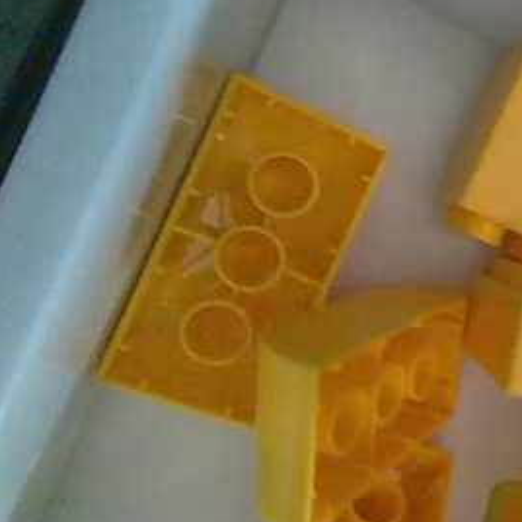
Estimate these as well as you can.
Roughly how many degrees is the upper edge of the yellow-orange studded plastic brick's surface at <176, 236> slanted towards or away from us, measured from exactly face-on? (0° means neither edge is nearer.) 4° towards.
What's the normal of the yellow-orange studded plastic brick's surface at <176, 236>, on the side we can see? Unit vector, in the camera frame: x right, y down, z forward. [-0.06, 0.09, -0.99]
